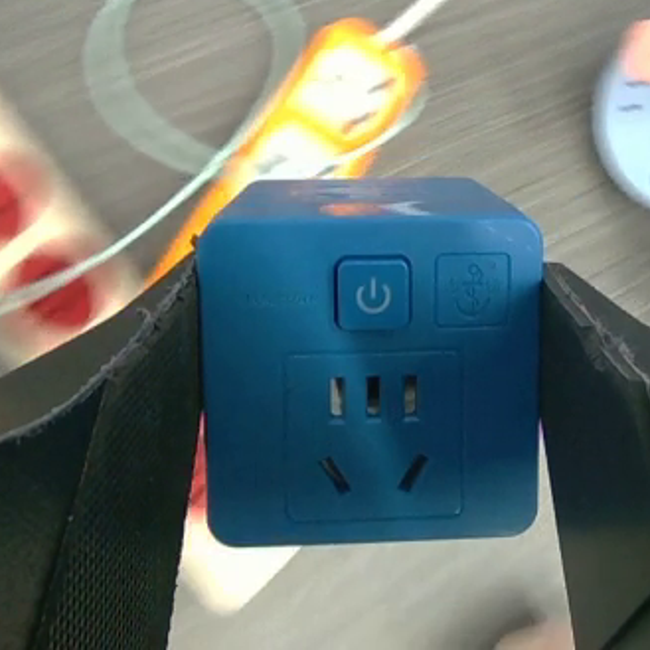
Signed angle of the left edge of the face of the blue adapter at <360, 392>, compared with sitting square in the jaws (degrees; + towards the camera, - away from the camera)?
4
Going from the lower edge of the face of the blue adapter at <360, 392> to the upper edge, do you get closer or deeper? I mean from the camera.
Closer.
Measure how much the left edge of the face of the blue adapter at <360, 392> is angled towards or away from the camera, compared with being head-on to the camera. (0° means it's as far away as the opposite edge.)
2 degrees towards the camera.
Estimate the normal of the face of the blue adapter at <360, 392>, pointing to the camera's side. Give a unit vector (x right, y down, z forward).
x=-0.01, y=0.23, z=-0.97
